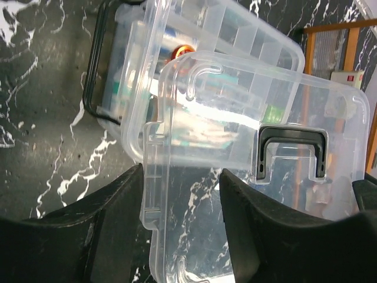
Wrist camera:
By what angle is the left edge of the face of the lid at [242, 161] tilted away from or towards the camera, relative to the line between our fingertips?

Towards by 26 degrees

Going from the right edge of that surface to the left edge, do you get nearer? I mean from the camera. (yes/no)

Yes

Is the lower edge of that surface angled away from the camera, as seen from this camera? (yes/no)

Yes

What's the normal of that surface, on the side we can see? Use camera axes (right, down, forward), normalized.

x=0.45, y=0.09, z=-0.89

